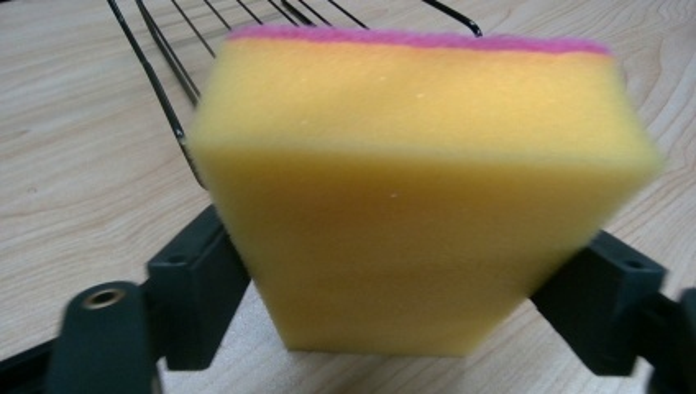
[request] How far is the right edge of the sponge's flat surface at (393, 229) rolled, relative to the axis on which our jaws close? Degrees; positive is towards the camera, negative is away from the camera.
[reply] 2
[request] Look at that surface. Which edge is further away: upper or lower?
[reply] the lower edge
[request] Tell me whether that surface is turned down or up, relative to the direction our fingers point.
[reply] down
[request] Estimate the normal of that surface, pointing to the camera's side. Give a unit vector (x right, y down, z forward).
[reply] x=-0.03, y=0.78, z=-0.62
